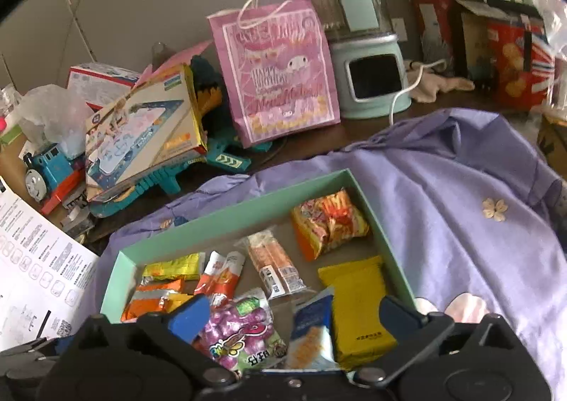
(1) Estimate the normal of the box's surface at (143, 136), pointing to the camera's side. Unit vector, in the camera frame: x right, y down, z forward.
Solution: x=-0.10, y=-0.15, z=-0.98
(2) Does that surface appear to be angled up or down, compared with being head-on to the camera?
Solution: Up.
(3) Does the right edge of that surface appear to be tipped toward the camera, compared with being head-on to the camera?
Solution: Yes.
